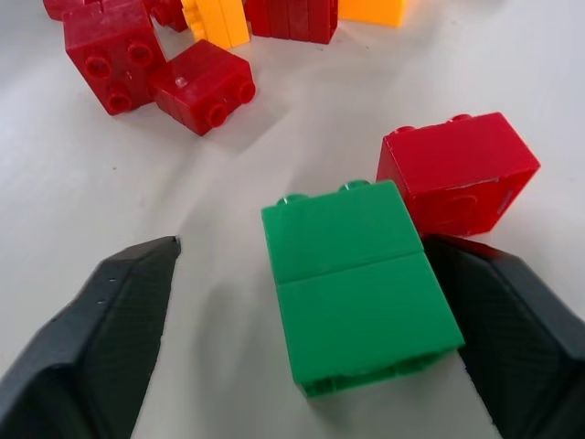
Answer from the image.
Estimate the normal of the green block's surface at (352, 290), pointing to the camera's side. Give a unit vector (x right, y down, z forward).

[-0.11, -0.51, -0.86]

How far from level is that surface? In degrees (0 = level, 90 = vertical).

2°.

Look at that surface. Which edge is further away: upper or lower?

Upper.

